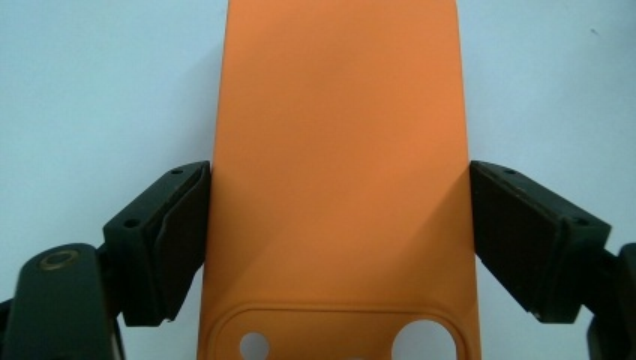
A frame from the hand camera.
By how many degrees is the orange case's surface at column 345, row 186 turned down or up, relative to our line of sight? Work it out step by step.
Normal (right, down, forward): [0.01, -0.19, -0.98]
Result: up by 10°
